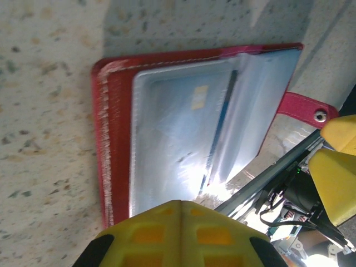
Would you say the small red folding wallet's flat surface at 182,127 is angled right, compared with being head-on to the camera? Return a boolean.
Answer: True
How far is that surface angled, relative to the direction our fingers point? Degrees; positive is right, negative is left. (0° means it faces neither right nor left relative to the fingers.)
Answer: 42
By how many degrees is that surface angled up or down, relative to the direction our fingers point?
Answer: 12° down
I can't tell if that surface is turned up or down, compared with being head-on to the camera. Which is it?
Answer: Down
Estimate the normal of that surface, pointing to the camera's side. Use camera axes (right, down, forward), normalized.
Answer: (0.65, 0.47, -0.60)
